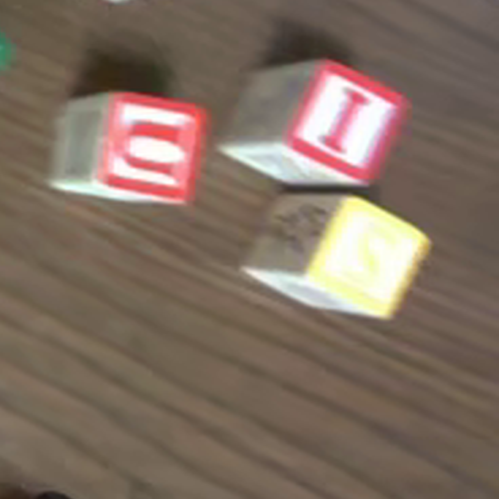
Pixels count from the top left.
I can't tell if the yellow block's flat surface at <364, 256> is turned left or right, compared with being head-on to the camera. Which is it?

Right.

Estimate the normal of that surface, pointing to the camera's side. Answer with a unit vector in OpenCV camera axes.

x=0.61, y=0.07, z=-0.79

